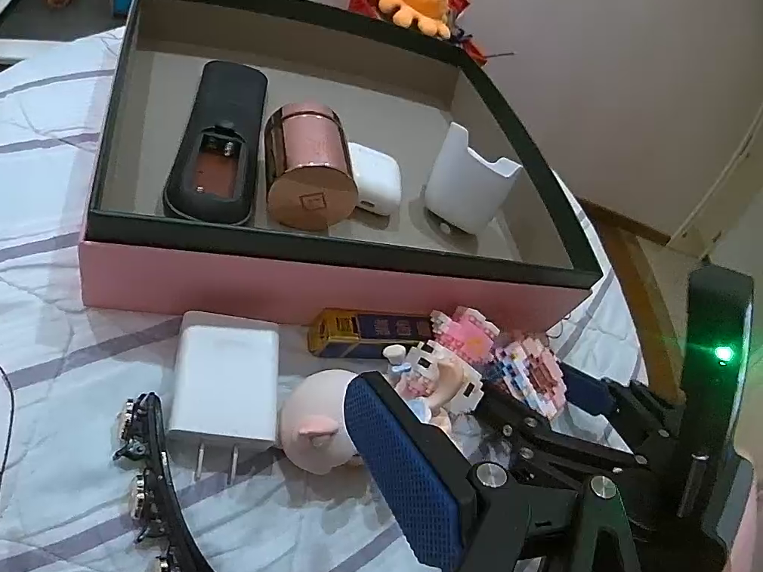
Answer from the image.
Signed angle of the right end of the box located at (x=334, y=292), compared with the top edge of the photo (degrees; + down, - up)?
3

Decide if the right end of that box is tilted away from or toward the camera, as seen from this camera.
away

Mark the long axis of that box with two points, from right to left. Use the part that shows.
(x=586, y=300) and (x=76, y=274)

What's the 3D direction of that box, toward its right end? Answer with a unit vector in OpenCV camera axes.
(0.88, 0.05, 0.48)

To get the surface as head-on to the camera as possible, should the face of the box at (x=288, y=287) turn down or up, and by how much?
turn it up by 55°

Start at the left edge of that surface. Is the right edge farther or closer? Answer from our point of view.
farther

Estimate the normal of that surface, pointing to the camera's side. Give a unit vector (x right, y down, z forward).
(0.24, 0.81, -0.53)

